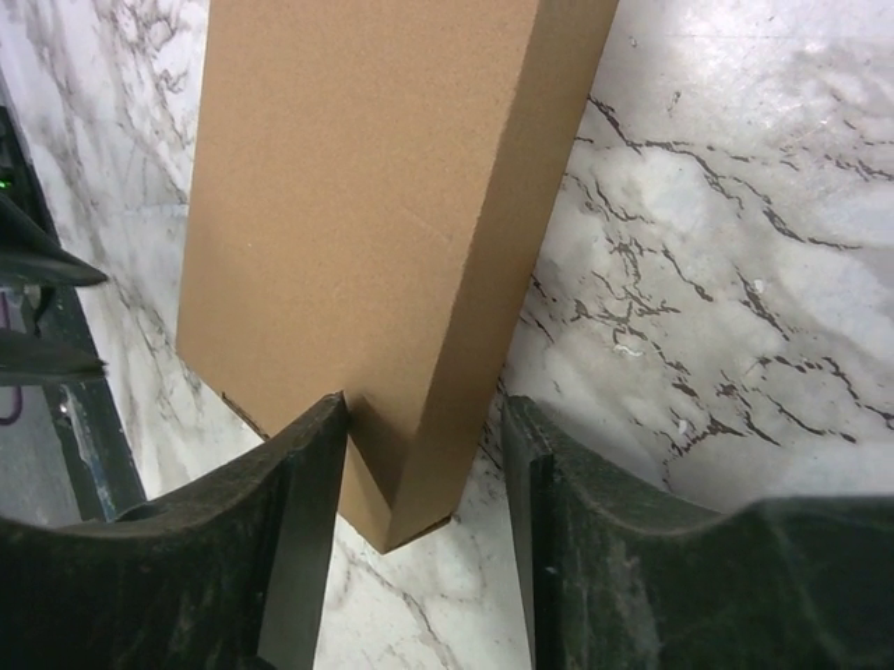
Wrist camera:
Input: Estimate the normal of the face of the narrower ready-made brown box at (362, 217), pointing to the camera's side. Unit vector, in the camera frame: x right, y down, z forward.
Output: x=-0.64, y=0.09, z=-0.76
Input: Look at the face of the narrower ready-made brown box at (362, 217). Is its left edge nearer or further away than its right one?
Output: further away
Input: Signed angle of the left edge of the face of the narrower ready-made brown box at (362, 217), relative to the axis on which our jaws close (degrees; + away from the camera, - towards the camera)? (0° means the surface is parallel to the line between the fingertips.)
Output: 41
